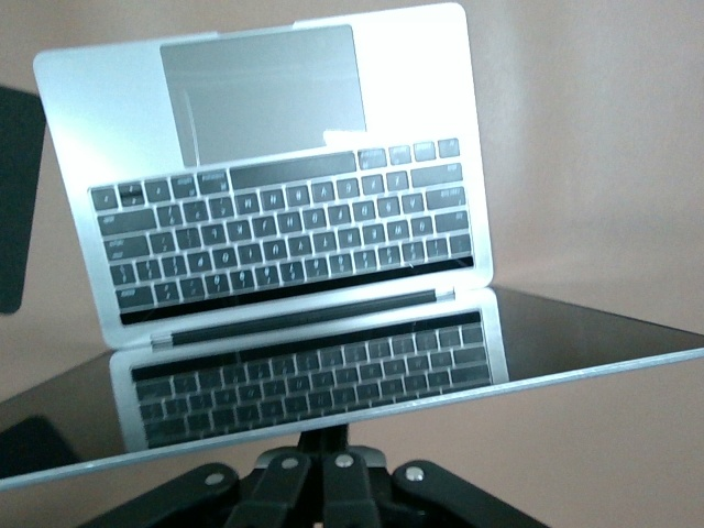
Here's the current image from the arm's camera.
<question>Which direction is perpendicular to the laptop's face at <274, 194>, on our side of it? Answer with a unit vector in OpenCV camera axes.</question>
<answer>(0.09, 0.12, -0.99)</answer>
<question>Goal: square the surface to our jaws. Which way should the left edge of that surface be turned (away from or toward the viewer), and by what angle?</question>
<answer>Turn it 6 degrees away from the viewer</answer>
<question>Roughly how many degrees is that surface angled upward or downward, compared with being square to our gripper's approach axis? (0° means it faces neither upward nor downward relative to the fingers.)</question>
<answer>3 degrees down</answer>
